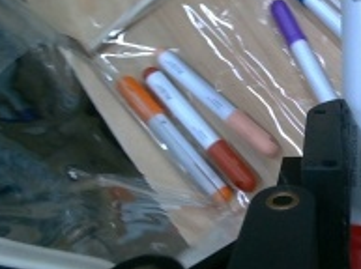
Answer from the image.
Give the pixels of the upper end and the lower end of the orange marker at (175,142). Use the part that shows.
(120,78) and (226,203)
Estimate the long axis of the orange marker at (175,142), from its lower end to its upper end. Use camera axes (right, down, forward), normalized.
[-0.59, -0.73, 0.34]
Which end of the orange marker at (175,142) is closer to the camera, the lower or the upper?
lower
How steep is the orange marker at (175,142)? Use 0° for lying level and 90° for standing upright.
2°
